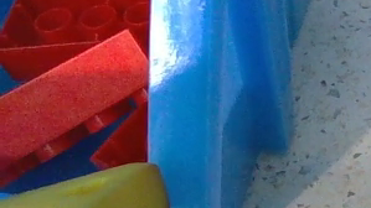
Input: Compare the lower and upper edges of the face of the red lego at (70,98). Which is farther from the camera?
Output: Lower.
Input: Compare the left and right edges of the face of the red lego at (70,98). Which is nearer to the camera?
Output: Right.
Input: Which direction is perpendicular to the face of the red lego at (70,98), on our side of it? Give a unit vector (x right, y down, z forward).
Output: (-0.10, 0.16, -0.98)
